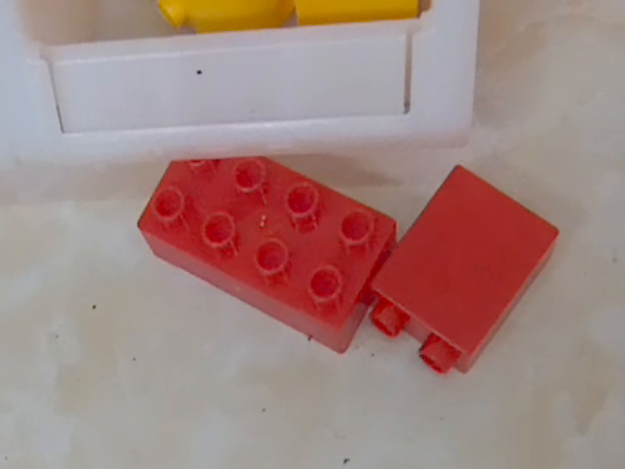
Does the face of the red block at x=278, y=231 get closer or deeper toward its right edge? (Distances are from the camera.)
Closer.
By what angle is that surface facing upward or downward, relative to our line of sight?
Upward by 24°.
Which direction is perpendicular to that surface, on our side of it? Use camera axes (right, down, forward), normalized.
x=-0.10, y=-0.40, z=-0.91
